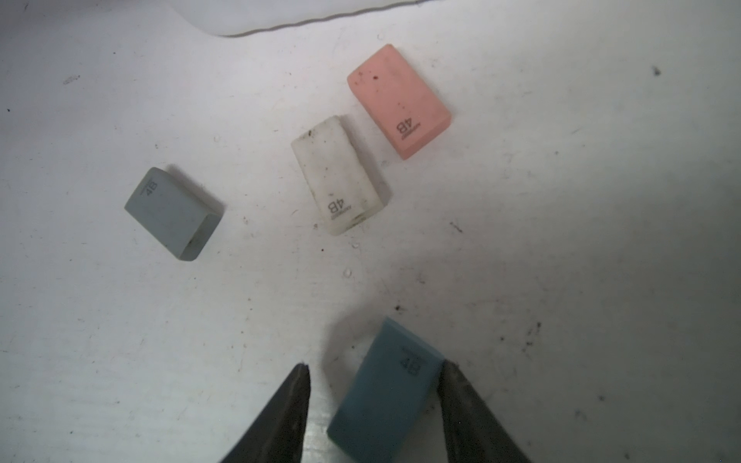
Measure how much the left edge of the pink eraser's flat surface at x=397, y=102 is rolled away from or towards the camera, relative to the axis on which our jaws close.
12° away from the camera
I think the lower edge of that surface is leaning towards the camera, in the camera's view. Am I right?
yes
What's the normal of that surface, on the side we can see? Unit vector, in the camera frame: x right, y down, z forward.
(-0.21, -0.15, -0.97)
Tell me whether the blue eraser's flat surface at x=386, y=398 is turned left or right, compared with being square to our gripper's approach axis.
left
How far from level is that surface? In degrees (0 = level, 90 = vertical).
1°
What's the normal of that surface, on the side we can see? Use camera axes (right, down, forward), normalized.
(-0.20, -0.16, -0.97)
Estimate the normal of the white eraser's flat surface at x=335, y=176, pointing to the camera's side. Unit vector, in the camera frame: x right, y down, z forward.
(-0.19, -0.17, -0.97)
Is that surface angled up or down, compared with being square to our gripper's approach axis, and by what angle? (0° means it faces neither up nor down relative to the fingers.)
37° up
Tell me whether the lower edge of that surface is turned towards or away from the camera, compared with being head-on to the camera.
towards the camera
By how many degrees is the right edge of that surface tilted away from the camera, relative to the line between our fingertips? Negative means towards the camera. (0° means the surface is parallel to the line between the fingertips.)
-11
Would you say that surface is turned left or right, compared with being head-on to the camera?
left
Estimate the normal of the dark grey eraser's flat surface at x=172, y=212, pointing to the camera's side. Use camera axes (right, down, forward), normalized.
(-0.19, -0.16, -0.97)
